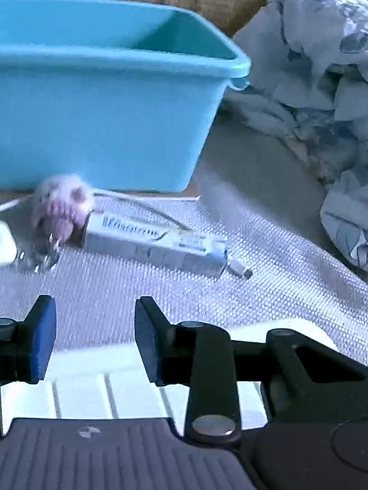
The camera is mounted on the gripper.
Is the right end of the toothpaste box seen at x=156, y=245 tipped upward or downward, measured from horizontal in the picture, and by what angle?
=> 13 deg down
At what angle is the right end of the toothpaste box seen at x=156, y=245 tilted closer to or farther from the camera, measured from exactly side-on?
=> 6 deg farther
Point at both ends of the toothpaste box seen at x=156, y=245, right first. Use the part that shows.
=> x=227, y=261 and x=85, y=229
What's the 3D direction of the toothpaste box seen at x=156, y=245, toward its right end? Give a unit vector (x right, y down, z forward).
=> [0.96, 0.22, 0.16]
